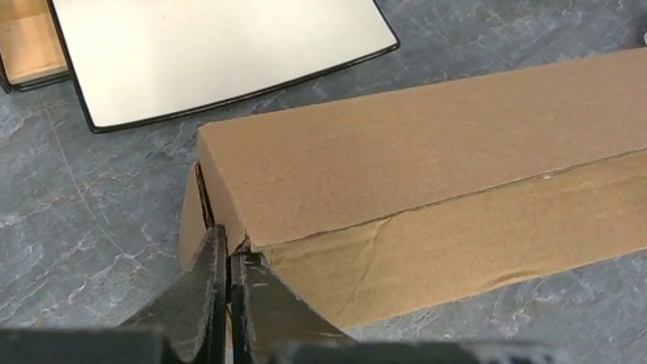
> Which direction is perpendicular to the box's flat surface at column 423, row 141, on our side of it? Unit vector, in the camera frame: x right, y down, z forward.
x=0.14, y=-0.71, z=-0.70
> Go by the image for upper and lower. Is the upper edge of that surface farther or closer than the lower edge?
farther
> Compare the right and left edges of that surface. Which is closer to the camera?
left
